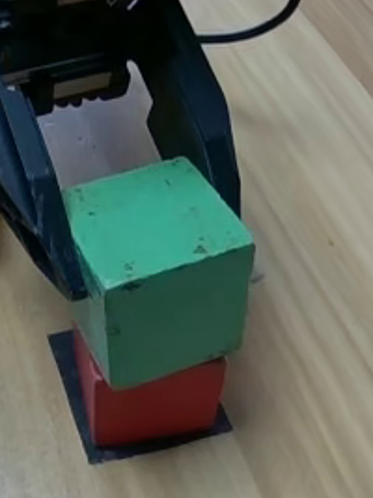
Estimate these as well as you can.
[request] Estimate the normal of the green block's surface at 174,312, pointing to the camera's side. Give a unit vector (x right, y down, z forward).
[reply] x=0.41, y=0.58, z=-0.71
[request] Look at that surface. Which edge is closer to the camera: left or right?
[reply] the left edge
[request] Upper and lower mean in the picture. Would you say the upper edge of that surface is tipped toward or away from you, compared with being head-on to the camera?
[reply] toward me
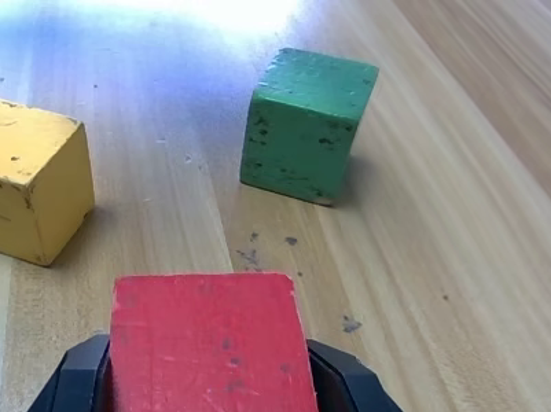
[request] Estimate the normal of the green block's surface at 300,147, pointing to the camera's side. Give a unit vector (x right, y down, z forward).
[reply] x=-0.21, y=0.56, z=-0.80
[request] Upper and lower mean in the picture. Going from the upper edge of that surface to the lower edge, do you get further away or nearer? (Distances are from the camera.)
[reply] further away
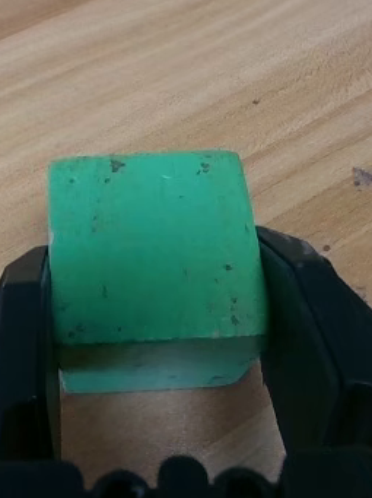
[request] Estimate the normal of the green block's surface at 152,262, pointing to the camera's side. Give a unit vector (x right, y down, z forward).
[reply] x=0.12, y=-0.43, z=-0.89
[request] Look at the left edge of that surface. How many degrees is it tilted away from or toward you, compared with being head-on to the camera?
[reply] 5° toward me
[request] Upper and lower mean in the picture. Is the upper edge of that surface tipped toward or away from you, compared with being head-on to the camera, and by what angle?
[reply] 24° away from me
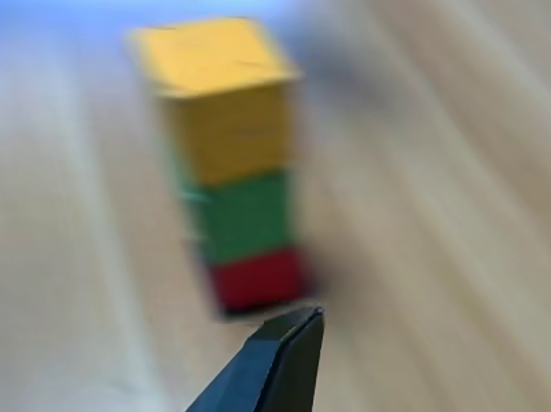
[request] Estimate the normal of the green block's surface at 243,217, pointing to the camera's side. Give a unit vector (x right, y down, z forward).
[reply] x=0.28, y=0.63, z=-0.72
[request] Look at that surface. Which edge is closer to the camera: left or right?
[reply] the left edge
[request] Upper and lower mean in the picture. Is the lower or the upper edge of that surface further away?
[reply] the lower edge
